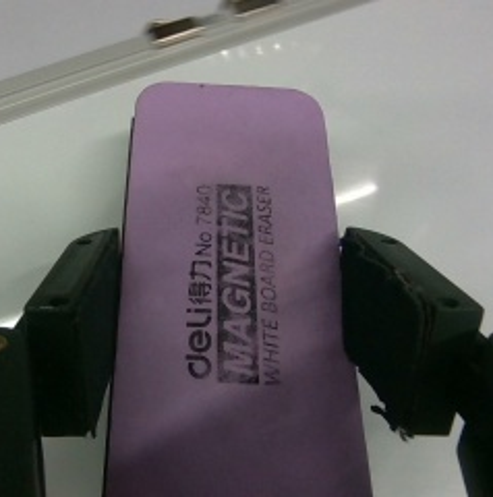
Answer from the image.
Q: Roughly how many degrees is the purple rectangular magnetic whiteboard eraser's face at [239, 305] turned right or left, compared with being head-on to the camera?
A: 9 degrees right
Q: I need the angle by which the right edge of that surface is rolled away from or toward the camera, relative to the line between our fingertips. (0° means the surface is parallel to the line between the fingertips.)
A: 3 degrees away
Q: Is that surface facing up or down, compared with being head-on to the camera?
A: up
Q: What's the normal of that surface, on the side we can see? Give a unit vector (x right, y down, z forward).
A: [0.16, -0.40, -0.90]
